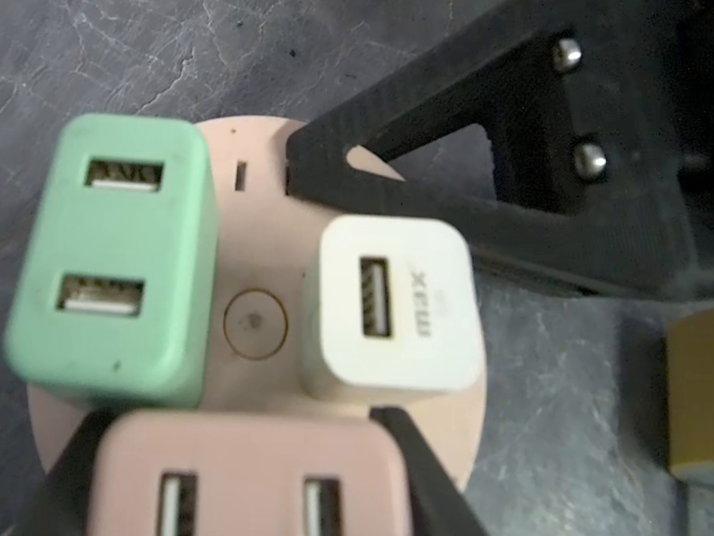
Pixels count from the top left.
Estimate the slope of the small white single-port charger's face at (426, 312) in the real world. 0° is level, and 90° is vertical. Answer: 9 deg
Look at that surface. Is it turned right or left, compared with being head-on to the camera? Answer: right
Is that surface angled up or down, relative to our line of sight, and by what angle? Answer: up by 20 deg
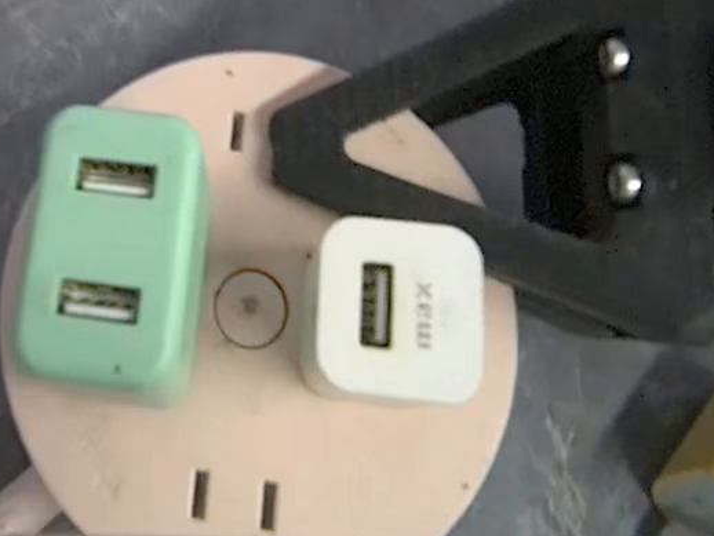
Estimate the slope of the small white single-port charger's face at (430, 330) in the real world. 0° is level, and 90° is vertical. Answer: 19 deg
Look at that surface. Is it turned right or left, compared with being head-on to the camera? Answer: right
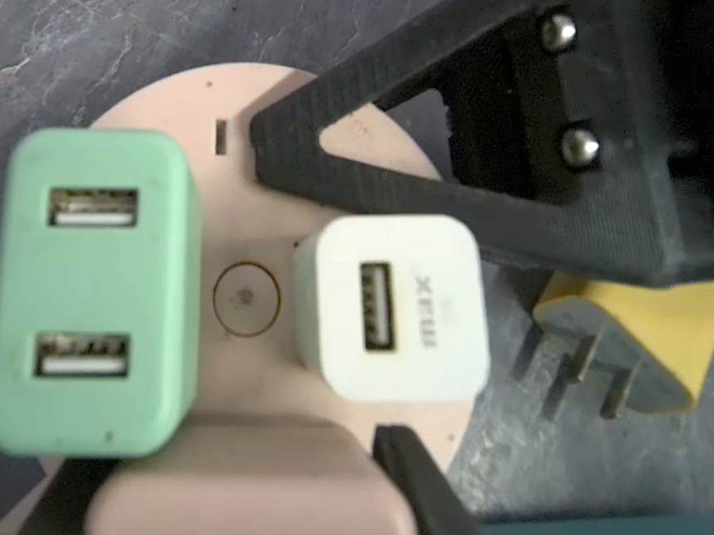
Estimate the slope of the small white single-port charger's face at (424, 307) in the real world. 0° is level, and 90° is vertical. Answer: 20 deg
